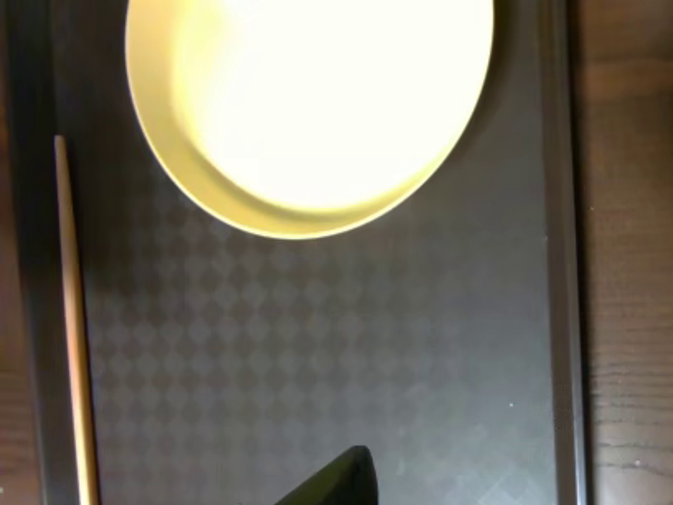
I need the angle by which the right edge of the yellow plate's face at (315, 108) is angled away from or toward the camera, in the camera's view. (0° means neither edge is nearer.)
32° toward
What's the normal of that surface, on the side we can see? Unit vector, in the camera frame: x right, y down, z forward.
(-0.50, -0.02, -0.87)
